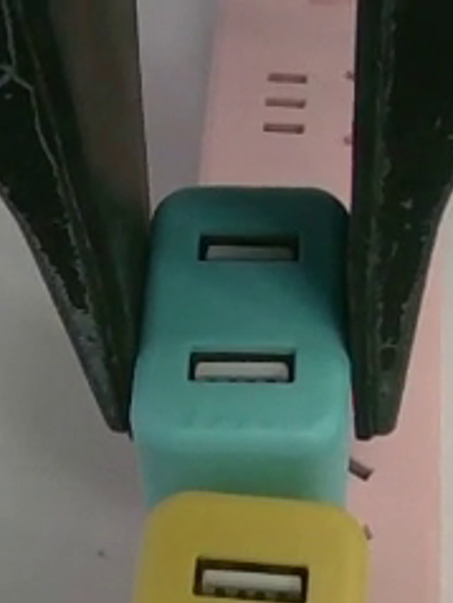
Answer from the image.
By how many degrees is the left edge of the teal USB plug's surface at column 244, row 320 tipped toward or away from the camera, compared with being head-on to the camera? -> 0°
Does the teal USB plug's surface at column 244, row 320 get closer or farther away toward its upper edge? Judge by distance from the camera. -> farther away
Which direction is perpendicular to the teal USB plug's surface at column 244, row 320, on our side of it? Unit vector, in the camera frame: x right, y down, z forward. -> [-0.01, -0.62, -0.79]
